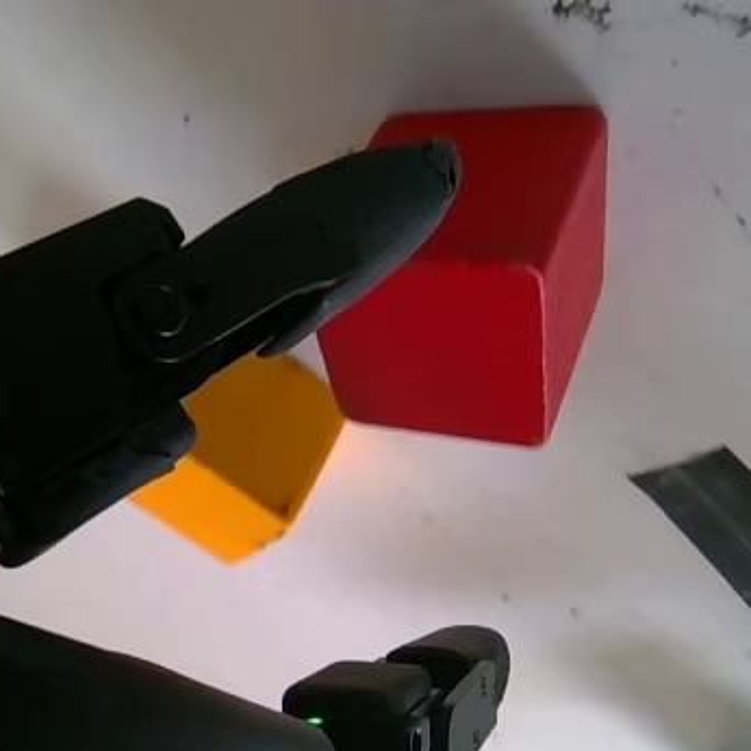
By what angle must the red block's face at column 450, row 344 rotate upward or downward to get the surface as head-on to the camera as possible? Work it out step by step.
Normal (right, down, forward): x=-0.42, y=0.68, z=-0.60
Result: Turn it up by 45°

